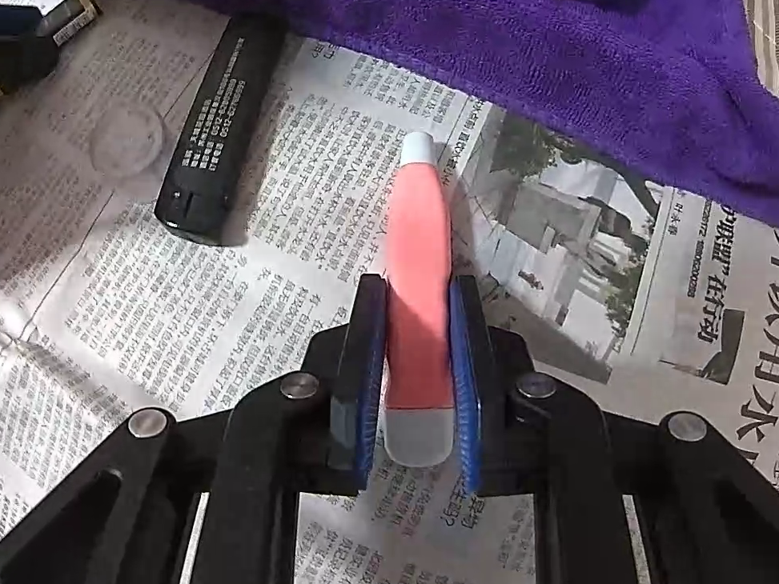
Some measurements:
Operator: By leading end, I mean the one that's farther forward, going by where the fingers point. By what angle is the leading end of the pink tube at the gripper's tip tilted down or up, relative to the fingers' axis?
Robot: up by 44°
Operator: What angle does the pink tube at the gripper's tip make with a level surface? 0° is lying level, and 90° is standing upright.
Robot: 4°
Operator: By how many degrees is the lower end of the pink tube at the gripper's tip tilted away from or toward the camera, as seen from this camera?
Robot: toward the camera by 18°
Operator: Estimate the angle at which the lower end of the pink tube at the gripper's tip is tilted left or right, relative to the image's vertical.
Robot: 0°
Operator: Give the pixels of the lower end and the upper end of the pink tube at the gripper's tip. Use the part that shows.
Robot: (419, 466) and (416, 132)
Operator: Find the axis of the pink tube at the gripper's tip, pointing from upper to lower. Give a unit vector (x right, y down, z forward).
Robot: x=-0.02, y=0.96, z=-0.29
